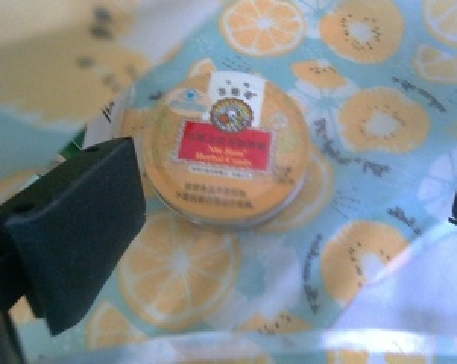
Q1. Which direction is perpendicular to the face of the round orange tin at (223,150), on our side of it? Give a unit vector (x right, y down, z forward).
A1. [-0.02, -0.32, -0.95]

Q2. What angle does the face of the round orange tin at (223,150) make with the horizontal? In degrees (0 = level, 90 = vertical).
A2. 2°

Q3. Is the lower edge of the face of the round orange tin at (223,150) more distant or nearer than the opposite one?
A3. nearer

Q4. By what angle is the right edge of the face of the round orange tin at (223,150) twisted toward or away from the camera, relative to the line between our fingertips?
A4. 7° away from the camera

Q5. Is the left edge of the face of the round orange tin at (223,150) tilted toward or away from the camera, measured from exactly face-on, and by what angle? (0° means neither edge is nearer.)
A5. 2° away from the camera

